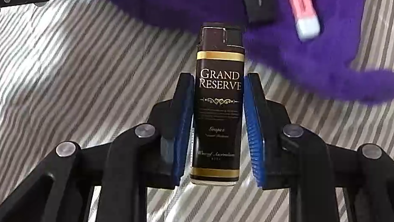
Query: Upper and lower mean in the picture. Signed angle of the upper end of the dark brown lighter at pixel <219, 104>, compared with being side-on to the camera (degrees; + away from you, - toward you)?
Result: 2
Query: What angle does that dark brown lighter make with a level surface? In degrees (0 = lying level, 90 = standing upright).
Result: 6°
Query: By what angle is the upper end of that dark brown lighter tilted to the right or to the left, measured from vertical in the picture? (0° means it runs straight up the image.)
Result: 3° to the right
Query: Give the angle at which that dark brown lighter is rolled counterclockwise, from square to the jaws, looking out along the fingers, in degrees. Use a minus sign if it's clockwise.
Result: -4
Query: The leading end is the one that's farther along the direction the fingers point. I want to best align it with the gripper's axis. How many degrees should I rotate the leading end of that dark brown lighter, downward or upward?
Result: turn it 54° downward
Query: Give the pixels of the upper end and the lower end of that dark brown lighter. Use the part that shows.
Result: <223, 23> and <214, 185>
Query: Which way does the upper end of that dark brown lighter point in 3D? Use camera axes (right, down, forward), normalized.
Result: x=0.07, y=-1.00, z=-0.01
